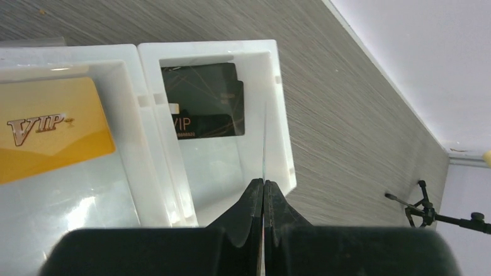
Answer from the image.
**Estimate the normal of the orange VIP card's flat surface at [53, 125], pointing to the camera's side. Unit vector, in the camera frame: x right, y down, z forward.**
[0.60, 0.06, -0.80]

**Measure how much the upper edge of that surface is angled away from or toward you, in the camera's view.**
1 degree toward.

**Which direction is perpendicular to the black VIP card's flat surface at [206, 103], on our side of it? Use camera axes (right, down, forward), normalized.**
[0.59, 0.09, -0.80]

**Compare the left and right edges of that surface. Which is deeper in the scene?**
Right.

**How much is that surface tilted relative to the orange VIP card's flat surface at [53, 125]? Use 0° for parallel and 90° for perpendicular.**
2 degrees.

